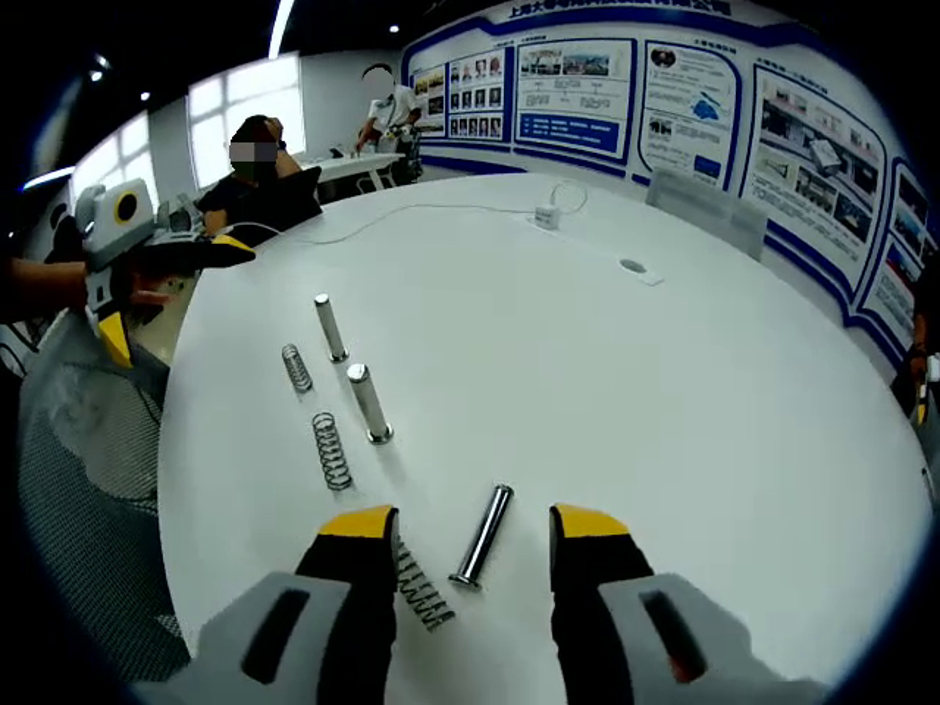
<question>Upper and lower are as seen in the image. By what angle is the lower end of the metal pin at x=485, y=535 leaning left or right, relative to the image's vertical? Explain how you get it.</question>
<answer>Ends: lower x=463, y=584; upper x=506, y=485
Result: left by 23 deg</answer>
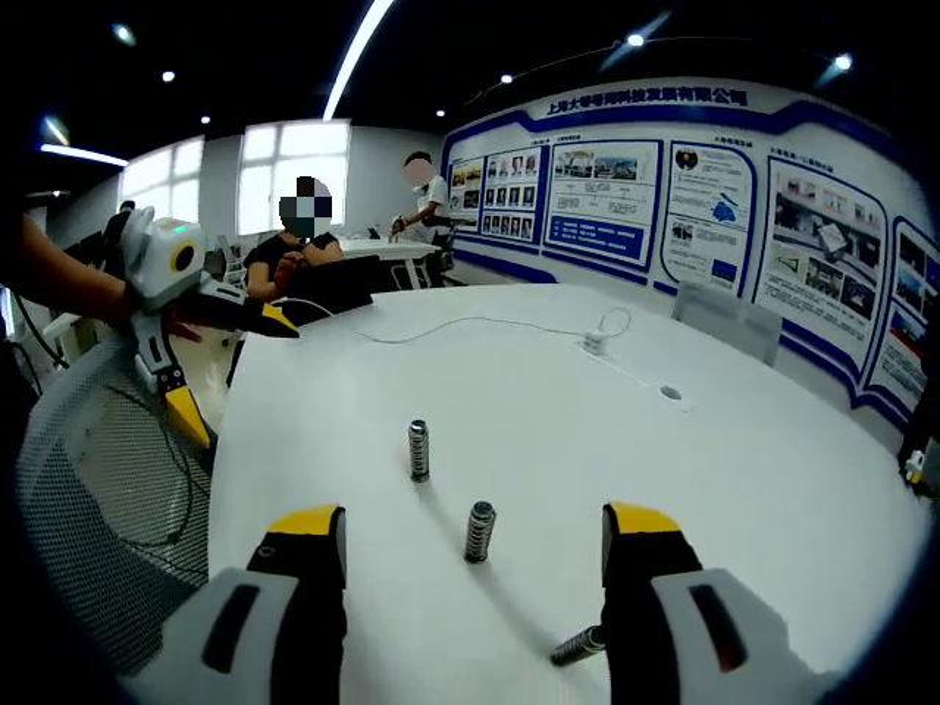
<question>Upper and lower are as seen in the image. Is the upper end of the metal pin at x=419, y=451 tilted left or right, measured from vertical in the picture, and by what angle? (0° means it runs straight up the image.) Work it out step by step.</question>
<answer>Ends: upper x=418, y=420; lower x=420, y=482
Result: left by 2 deg</answer>
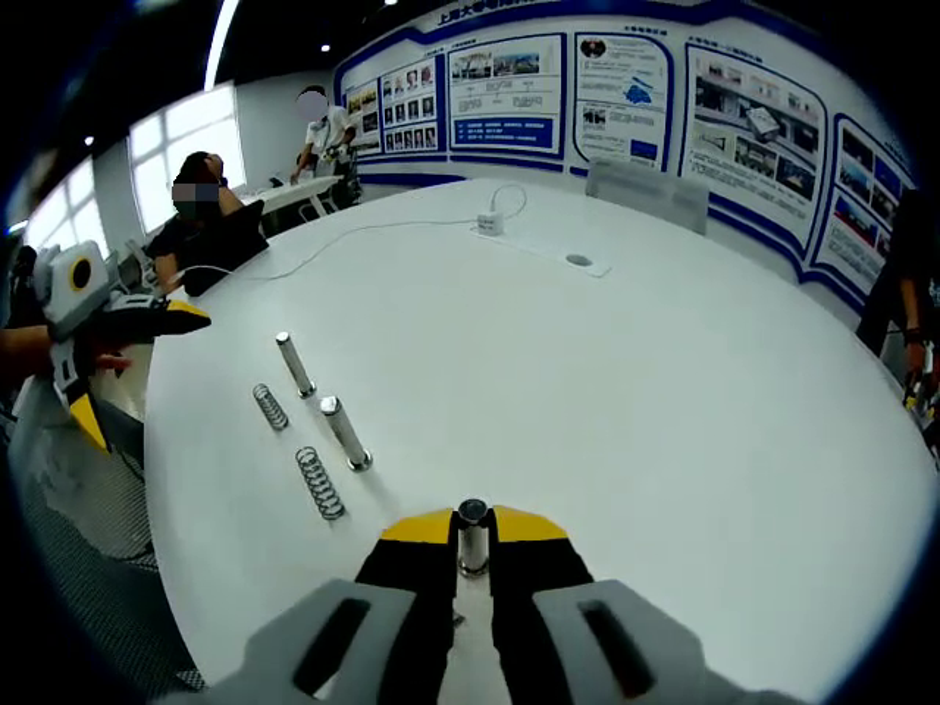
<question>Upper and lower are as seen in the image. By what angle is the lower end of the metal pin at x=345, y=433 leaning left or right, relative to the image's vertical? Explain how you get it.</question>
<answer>Ends: lower x=364, y=469; upper x=327, y=397
Result: right by 28 deg</answer>
